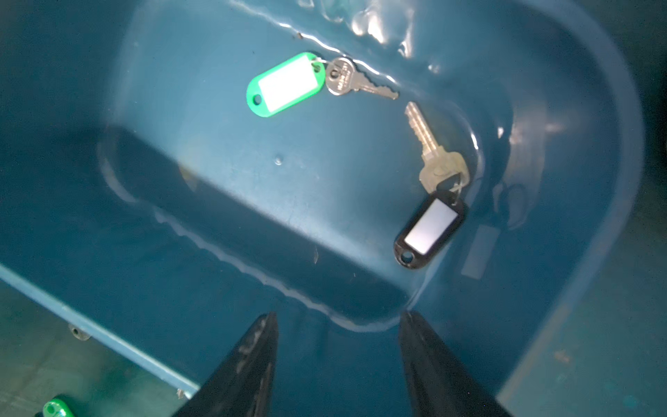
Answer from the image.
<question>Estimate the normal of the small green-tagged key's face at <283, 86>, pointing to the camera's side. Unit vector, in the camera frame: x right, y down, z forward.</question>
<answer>[-0.12, 0.17, -0.98]</answer>
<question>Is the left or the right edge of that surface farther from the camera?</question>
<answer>The left edge.</answer>
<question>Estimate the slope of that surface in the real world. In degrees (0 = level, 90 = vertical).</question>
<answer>2°.</answer>
